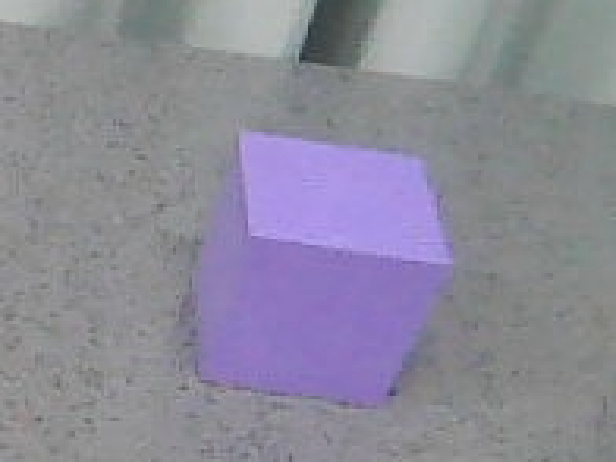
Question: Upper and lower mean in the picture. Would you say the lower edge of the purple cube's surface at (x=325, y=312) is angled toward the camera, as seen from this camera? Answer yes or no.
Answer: no

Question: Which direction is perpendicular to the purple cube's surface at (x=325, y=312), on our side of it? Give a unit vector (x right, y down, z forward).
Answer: x=0.08, y=0.59, z=-0.81

